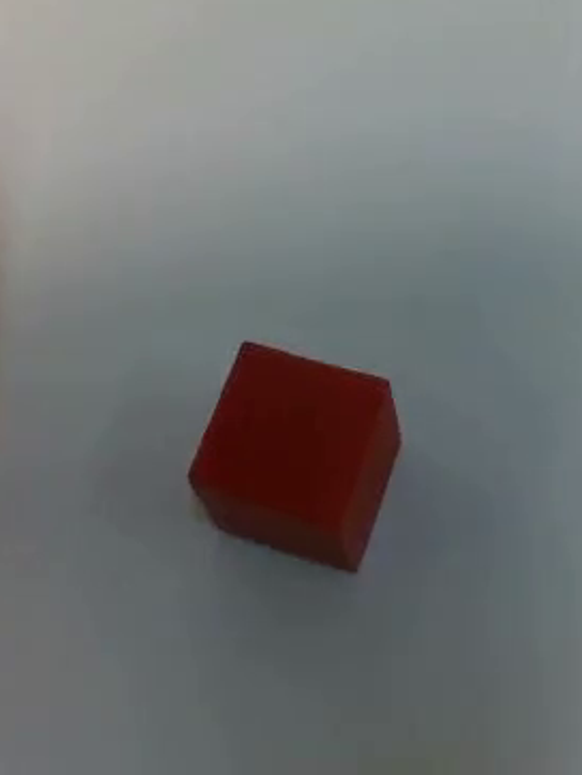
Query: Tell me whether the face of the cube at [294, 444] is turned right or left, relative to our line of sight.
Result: Left
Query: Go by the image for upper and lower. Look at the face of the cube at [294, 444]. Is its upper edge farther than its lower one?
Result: Yes
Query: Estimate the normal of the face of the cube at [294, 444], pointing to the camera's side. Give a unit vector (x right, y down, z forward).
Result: (-0.17, -0.40, -0.90)
